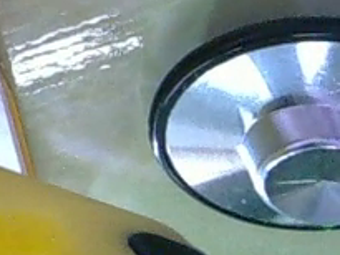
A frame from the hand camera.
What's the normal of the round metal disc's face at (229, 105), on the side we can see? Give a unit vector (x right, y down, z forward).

(0.11, 0.56, -0.82)

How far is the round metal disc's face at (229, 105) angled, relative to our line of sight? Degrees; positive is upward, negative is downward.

-32

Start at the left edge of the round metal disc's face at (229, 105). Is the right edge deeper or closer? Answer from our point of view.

deeper

